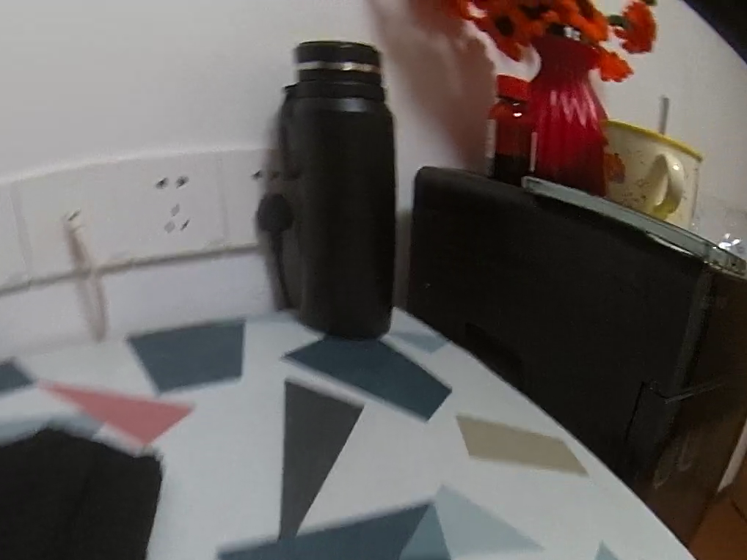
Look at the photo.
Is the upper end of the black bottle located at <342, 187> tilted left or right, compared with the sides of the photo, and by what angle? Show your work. Ends: upper <326, 41>; lower <346, 337>
Result: left by 4 degrees
